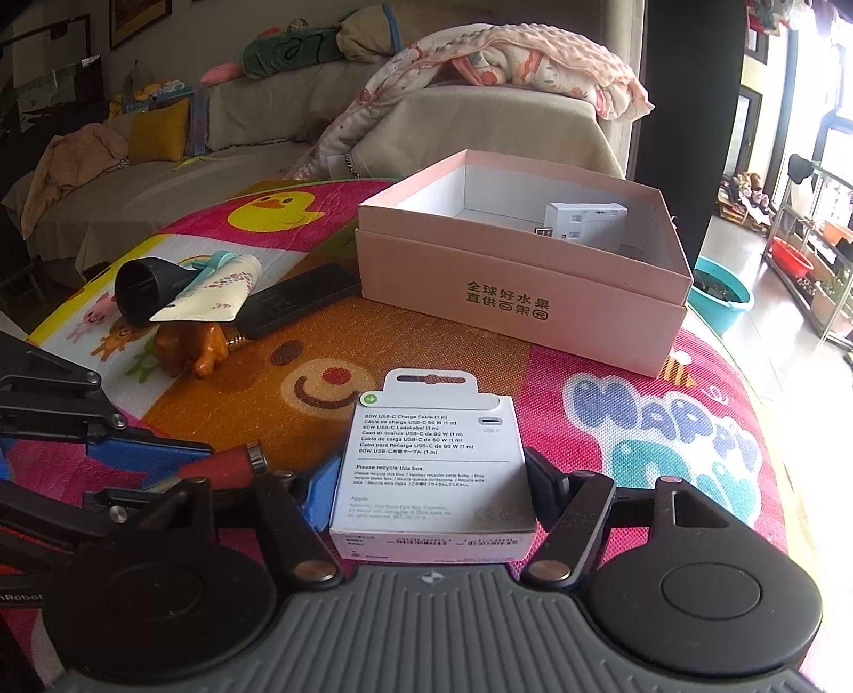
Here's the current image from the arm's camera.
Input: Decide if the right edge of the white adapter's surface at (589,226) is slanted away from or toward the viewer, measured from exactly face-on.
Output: Away.
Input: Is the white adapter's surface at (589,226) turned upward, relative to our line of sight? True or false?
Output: False.
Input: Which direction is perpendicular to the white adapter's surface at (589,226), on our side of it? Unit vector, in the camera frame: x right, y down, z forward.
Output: [0.25, 0.58, -0.77]
